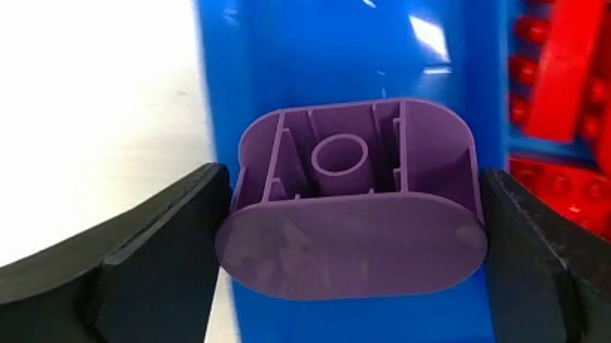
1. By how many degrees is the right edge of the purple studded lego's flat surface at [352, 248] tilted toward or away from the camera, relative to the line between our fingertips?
Toward by 1°.
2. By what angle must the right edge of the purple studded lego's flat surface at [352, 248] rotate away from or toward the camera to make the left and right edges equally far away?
Turn it away from the camera by 5°.
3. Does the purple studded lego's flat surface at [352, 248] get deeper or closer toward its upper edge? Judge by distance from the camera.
Closer.
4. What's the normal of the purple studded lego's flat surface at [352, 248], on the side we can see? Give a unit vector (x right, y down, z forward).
x=-0.12, y=0.65, z=-0.75
